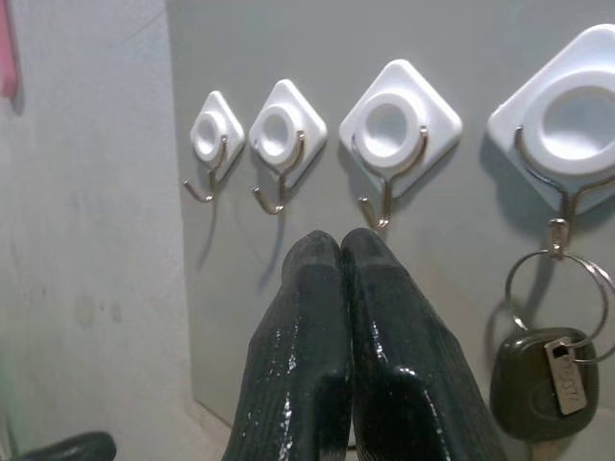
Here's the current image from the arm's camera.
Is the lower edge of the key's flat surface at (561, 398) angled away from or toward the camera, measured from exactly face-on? Away.
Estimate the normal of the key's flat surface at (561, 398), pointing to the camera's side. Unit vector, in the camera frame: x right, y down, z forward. (-0.31, 0.19, -0.93)
